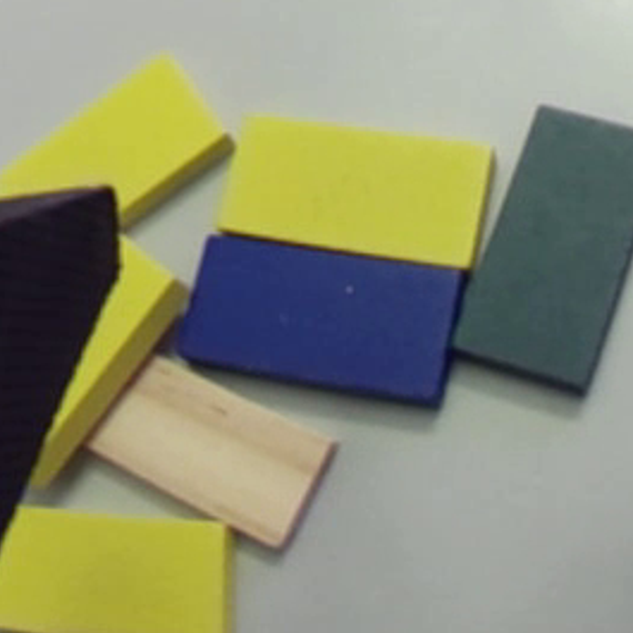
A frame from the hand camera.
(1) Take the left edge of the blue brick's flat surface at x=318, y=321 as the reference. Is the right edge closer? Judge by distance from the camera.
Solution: yes
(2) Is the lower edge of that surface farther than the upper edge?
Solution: no
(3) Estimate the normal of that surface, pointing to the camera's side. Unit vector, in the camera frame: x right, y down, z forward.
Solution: x=-0.25, y=-0.22, z=-0.94
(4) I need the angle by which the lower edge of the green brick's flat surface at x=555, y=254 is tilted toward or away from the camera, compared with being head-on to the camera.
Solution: 16° toward the camera
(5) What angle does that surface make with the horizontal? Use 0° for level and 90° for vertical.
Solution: 3°
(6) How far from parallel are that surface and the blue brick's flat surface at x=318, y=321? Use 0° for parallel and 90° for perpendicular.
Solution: 2°
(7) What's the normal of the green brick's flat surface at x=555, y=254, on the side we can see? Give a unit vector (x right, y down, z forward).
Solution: x=-0.22, y=-0.23, z=-0.95
